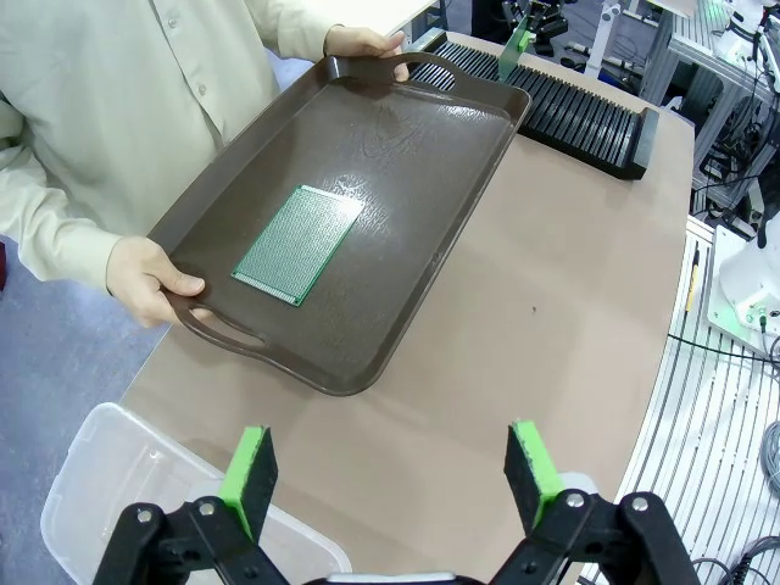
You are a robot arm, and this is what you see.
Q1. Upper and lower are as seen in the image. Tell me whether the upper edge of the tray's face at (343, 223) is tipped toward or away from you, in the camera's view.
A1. Away.

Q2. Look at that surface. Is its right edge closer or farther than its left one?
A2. Closer.

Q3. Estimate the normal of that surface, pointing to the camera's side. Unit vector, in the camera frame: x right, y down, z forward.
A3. x=-0.14, y=-0.45, z=-0.88

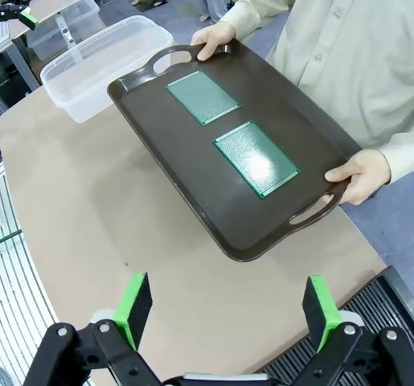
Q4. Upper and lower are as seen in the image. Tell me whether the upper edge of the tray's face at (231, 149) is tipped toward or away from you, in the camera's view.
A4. Away.

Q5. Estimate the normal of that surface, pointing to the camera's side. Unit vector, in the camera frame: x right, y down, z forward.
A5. x=-0.01, y=-0.42, z=-0.91

